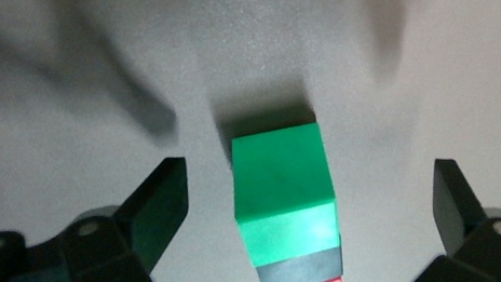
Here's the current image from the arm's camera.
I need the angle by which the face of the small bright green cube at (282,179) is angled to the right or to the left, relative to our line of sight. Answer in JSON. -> {"direction": "left", "degrees": 8}
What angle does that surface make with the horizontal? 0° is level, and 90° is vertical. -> 88 degrees.
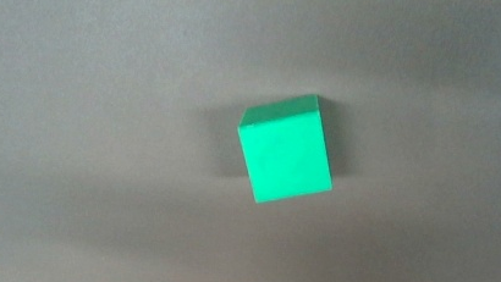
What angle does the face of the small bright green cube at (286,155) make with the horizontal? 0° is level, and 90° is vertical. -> 2 degrees.
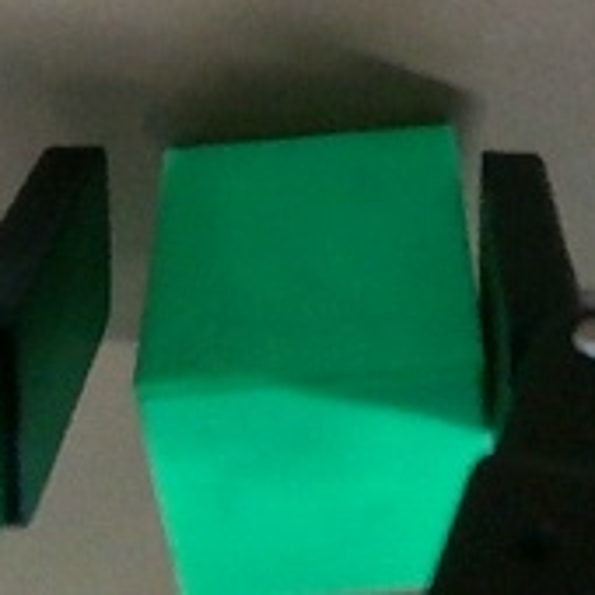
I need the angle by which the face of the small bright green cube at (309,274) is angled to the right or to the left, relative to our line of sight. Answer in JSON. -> {"direction": "left", "degrees": 4}
